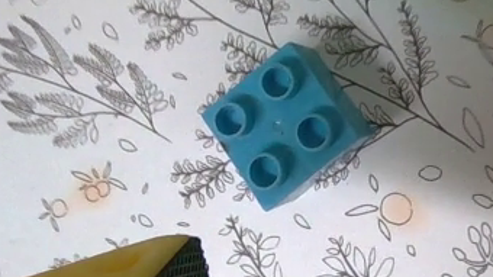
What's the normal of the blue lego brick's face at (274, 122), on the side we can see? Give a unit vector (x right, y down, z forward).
[-0.44, 0.05, -0.90]
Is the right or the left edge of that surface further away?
left
